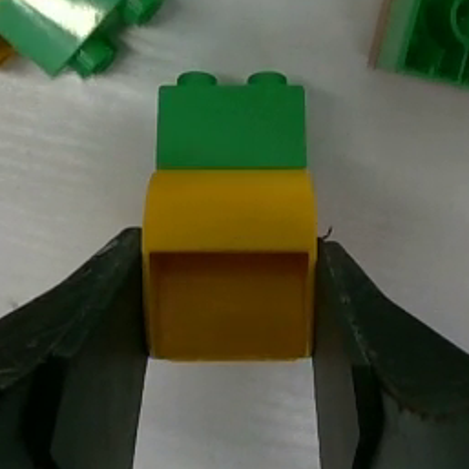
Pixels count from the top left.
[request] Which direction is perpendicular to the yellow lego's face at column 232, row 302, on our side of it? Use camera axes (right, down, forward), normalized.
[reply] (0.00, 0.09, -1.00)
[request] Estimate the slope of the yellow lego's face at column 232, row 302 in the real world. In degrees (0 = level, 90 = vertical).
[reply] 9°
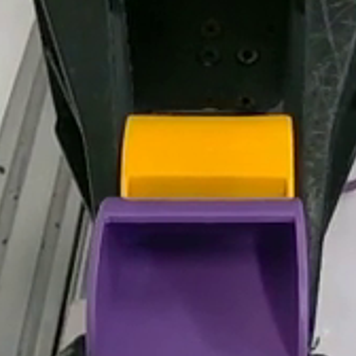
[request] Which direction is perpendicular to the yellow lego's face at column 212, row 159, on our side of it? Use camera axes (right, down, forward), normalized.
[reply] (-0.05, -0.48, -0.87)
